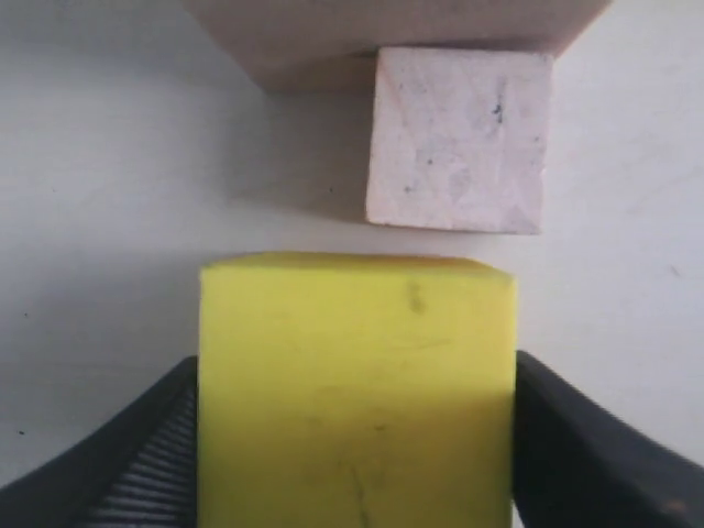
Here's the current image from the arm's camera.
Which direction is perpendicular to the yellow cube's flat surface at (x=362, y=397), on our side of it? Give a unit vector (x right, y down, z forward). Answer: x=-0.01, y=0.07, z=-1.00
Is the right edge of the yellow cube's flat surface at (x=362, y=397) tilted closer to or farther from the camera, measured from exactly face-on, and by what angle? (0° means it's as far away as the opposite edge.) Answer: 1 deg farther
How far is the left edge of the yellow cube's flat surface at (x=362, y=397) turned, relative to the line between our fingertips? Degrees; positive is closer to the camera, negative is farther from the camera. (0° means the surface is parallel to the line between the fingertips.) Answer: -2
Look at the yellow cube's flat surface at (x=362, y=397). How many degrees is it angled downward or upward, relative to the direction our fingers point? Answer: 19 deg up
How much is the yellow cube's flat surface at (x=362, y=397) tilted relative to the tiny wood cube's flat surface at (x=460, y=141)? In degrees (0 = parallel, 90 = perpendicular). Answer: 4 deg
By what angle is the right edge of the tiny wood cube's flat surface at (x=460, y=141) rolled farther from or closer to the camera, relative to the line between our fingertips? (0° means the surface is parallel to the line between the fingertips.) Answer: 5 deg closer
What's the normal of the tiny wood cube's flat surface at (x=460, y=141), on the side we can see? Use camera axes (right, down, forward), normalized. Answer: x=-0.07, y=0.08, z=-0.99
